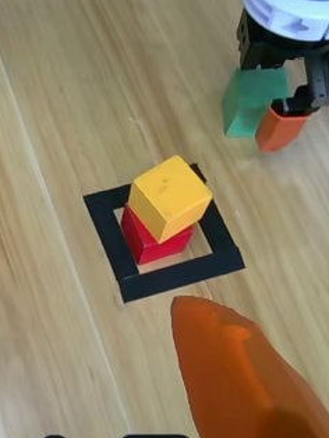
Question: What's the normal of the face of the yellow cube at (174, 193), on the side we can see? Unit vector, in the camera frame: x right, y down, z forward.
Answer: x=0.15, y=-0.45, z=-0.88

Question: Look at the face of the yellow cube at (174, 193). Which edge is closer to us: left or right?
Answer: The left edge.

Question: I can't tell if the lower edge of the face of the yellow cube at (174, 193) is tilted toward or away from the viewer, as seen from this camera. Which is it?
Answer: Toward the viewer.

